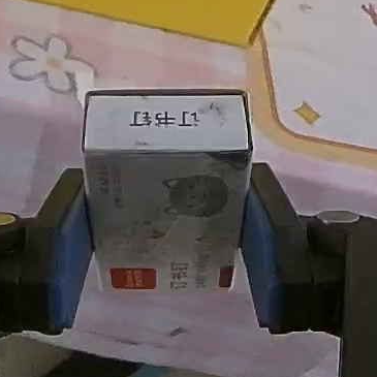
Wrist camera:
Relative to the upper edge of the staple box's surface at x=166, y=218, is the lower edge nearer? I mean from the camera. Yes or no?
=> no
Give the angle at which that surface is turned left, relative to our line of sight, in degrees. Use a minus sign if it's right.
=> 0
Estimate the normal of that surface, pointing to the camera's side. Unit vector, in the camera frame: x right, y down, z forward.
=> x=0.03, y=0.67, z=-0.74
